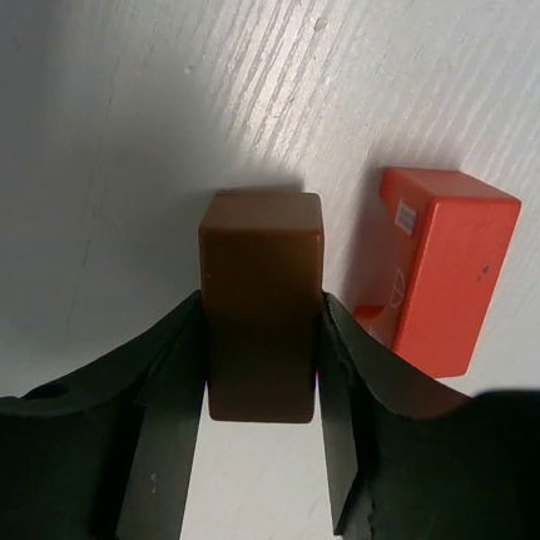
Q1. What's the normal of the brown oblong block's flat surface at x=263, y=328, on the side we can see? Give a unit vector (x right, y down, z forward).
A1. (0.00, 0.45, -0.89)

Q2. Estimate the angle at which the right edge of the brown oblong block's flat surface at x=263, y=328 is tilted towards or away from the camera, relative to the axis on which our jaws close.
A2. Away by 2 deg.

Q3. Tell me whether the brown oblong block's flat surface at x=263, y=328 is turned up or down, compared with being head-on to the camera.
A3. Down.

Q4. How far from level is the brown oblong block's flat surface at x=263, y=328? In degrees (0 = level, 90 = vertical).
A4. 14 deg.

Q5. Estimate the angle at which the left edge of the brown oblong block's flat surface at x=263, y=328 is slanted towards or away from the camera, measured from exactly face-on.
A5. Away by 1 deg.

